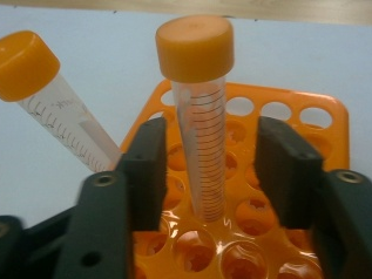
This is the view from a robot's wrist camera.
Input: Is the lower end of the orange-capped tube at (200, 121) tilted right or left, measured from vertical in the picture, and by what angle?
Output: 6 degrees right
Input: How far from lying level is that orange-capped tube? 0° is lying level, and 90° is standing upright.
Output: 82 degrees
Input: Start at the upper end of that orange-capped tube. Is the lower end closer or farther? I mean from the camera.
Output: farther
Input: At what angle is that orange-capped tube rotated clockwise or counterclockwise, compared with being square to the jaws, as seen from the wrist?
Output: 7 degrees counterclockwise
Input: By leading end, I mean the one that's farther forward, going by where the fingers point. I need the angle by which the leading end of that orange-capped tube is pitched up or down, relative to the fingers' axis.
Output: 62 degrees down
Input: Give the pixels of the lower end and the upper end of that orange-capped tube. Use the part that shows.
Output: (211, 221) and (189, 16)
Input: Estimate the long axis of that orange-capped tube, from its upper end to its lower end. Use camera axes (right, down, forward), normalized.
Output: (0.12, 0.70, 0.71)
